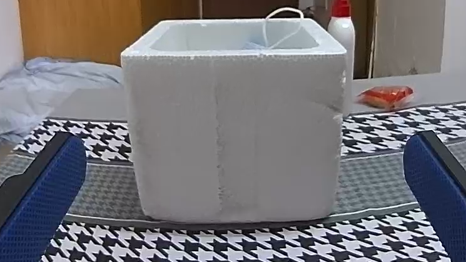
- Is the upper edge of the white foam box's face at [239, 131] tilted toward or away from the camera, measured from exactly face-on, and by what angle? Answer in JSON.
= {"direction": "toward", "degrees": 26}
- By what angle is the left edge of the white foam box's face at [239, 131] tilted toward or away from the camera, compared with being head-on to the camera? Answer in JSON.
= {"direction": "toward", "degrees": 1}
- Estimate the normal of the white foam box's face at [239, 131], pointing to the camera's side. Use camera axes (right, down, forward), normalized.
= (-0.01, 0.43, -0.90)
